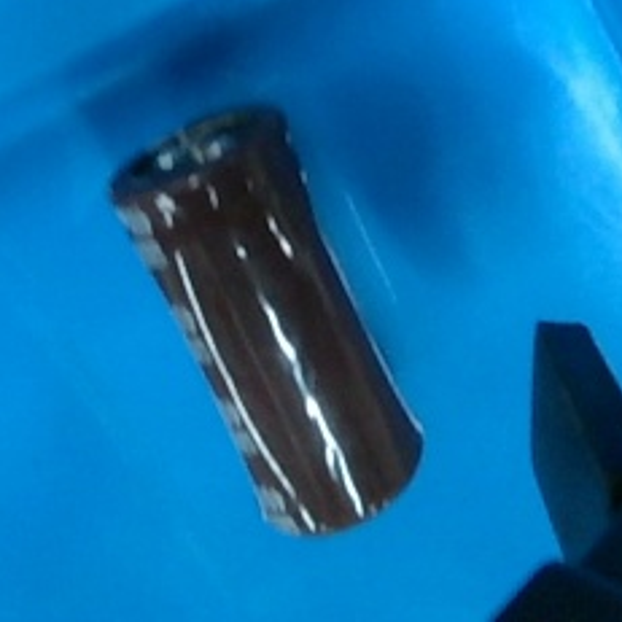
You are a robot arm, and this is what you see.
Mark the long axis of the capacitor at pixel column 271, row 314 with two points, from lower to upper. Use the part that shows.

column 357, row 526 and column 193, row 123

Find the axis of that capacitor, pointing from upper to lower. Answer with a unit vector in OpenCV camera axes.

(0.35, 0.84, 0.42)

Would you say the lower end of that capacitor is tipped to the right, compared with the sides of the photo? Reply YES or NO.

YES

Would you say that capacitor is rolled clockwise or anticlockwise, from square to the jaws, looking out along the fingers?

anticlockwise

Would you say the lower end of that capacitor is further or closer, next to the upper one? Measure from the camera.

further

